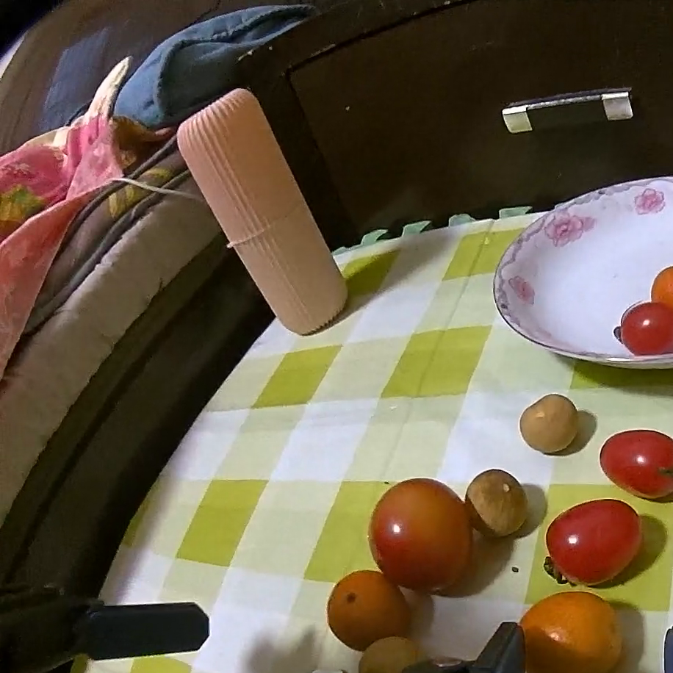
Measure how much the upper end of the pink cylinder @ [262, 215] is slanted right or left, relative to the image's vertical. 28 deg left
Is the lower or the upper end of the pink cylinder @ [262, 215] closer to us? Upper
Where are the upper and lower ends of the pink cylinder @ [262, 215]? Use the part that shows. [207, 105] and [325, 325]
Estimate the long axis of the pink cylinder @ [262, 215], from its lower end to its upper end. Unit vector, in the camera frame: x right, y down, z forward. [-0.47, -0.74, -0.47]
